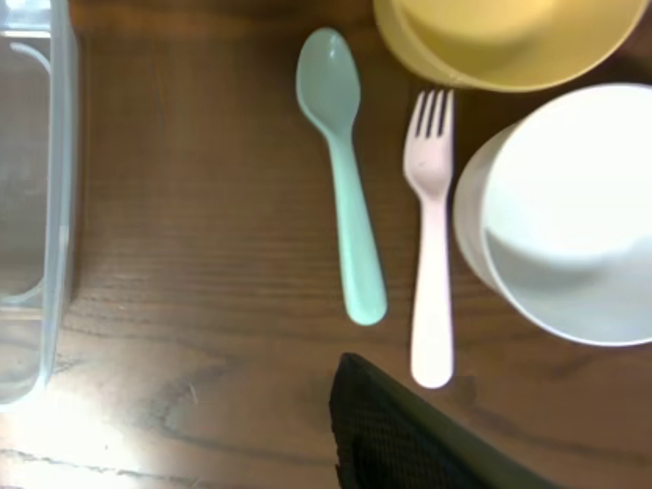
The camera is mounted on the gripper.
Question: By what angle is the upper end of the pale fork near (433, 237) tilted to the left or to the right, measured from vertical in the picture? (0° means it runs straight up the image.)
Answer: 0 degrees.

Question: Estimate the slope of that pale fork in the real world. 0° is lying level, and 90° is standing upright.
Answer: 0 degrees.

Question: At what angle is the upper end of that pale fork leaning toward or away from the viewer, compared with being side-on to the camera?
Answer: Toward the viewer by 6 degrees.

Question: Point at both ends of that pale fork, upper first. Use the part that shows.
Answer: (433, 90) and (432, 388)

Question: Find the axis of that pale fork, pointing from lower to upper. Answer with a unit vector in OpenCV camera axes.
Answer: [0.01, -0.99, -0.11]

